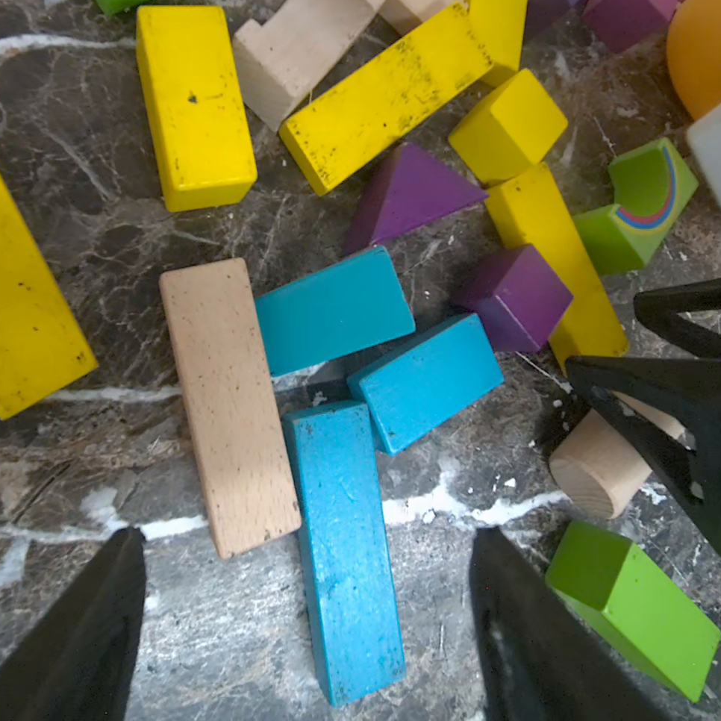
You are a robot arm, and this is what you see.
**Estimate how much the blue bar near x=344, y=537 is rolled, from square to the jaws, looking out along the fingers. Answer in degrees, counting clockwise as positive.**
-9

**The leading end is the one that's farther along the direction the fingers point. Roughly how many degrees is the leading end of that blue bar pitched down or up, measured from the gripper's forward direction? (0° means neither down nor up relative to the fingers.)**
up by 59 deg

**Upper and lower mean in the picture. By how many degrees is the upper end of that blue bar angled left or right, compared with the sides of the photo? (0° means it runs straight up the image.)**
left by 7 deg

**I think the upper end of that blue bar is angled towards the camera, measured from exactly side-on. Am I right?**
yep

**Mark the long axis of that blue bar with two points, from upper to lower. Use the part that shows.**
x=328, y=404 and x=365, y=703

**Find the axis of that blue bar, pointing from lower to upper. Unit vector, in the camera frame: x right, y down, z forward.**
x=-0.13, y=-0.99, z=-0.10

